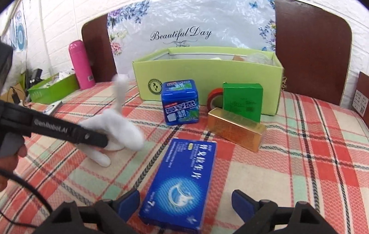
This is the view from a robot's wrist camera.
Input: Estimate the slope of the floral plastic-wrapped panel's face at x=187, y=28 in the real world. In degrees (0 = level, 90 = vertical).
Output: 87 degrees
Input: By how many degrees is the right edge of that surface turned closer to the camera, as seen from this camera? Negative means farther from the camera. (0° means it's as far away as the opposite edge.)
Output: 20
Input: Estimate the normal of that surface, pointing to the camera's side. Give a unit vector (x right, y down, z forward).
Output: (-0.37, 0.47, -0.81)
